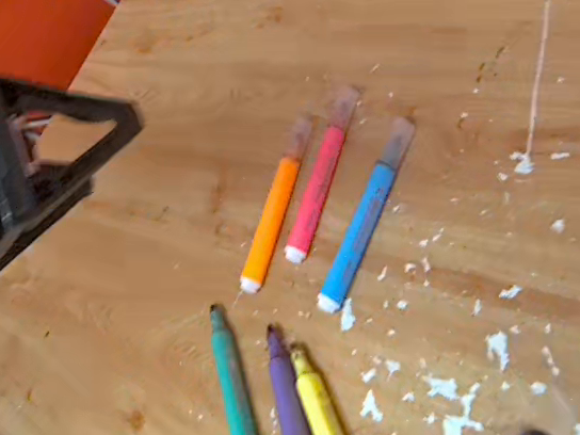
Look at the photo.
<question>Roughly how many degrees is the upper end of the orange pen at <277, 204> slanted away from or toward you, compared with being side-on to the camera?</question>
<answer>Away by 23°</answer>
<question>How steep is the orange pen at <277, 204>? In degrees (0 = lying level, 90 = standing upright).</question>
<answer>2°</answer>
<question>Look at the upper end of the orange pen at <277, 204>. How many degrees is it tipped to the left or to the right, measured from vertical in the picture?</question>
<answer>Right by 18°</answer>
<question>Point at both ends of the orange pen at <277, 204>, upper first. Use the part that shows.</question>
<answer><306, 117> and <247, 294></answer>
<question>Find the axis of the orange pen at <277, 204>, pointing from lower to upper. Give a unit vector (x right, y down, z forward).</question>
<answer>(0.31, -0.87, 0.38)</answer>
